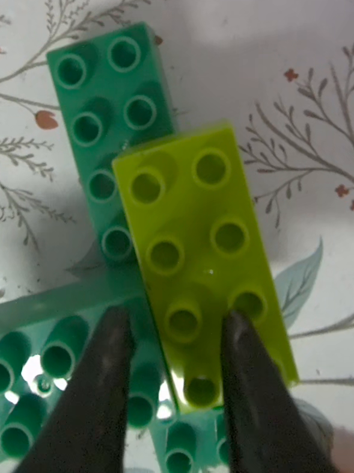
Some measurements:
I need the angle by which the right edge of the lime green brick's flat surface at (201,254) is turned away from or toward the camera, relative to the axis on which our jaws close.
0 deg

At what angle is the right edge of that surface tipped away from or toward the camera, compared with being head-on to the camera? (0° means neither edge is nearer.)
3 deg away

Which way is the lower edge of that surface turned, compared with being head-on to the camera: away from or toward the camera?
Away

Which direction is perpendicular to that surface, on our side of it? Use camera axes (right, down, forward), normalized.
[0.00, 0.29, -0.96]

